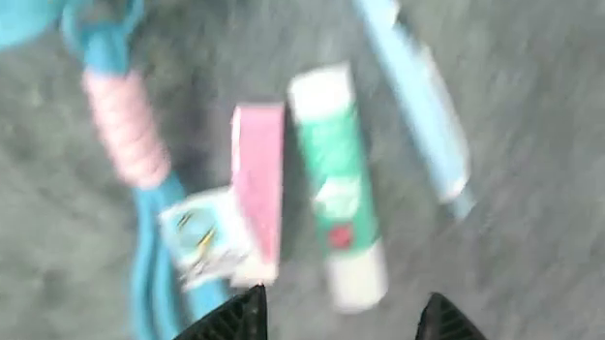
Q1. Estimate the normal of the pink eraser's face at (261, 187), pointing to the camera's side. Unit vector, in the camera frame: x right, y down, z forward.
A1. [0.07, 0.15, -0.99]

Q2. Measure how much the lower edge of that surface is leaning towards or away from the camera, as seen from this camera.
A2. Away from the camera by 11 degrees

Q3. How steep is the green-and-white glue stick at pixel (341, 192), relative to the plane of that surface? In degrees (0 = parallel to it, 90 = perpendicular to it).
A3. 0 degrees

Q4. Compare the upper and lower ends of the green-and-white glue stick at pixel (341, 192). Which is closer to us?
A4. The upper end

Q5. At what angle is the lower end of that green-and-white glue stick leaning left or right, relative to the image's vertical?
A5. Right by 12 degrees

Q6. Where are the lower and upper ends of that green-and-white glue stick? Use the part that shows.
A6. (366, 310) and (315, 69)

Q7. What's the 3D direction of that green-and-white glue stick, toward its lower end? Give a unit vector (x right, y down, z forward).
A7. [0.23, 0.96, 0.17]

